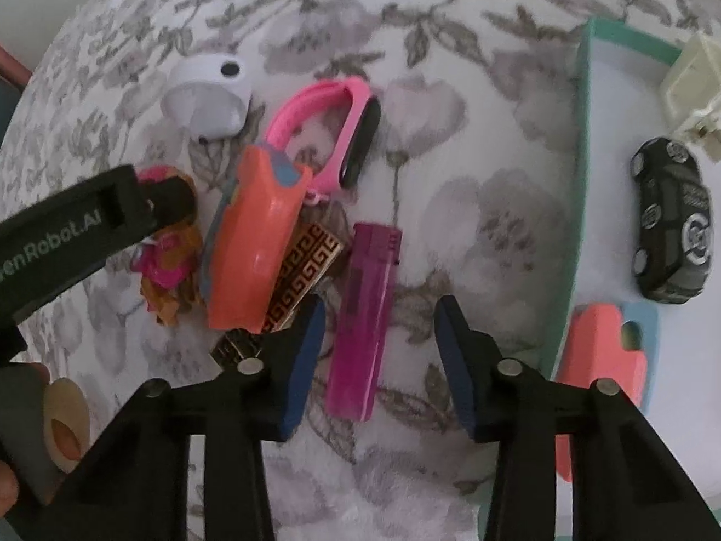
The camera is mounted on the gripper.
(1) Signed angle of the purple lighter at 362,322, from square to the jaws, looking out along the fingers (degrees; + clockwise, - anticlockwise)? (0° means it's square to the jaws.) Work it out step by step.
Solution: Ends: upper 378,224; lower 346,419
Axis, lower to upper (right, down, forward): [0.16, -0.99, 0.02]
Fingers: [0.04, -0.41, 0.91]
Result: 10
